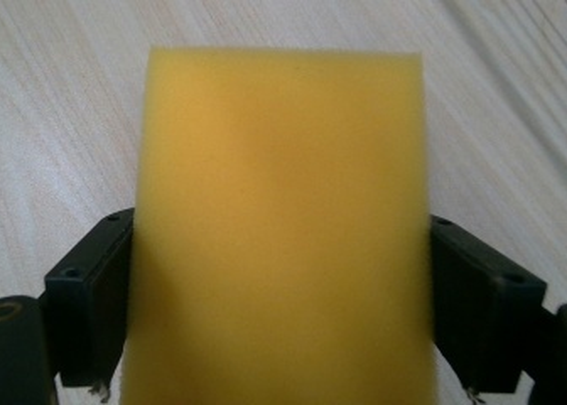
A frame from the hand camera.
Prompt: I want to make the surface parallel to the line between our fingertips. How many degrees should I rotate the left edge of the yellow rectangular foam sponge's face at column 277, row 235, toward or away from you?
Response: 0°

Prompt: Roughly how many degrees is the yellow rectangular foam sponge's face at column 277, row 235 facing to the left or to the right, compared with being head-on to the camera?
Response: right by 7°

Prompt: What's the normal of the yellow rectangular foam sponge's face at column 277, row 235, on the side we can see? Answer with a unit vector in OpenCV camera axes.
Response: [0.13, -0.12, -0.98]

